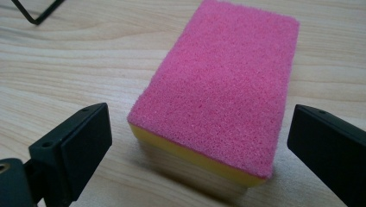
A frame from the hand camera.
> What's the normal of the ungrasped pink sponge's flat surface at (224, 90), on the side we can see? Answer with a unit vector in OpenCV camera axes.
(0.00, -0.49, -0.87)
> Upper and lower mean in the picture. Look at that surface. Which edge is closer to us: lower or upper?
lower
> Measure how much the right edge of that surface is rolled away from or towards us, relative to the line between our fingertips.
0°
